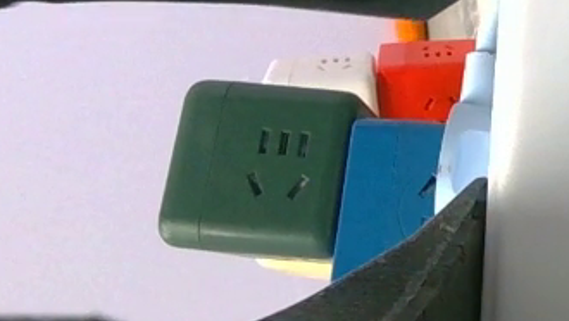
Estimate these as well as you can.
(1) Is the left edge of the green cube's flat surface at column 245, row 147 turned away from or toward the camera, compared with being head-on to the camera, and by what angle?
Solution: 21° away
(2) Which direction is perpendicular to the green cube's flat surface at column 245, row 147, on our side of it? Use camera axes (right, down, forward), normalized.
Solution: (-0.32, -0.04, -0.95)
